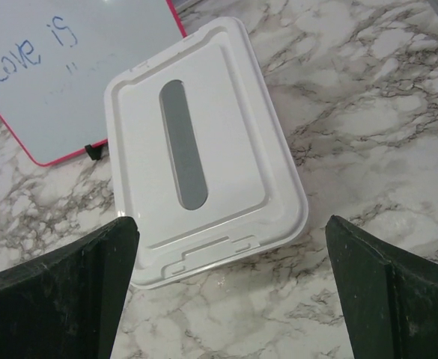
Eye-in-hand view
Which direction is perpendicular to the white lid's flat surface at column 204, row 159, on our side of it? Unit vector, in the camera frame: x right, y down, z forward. (-0.44, -0.27, -0.86)
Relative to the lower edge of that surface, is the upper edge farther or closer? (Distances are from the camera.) Farther.
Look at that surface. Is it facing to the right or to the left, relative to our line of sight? Left.
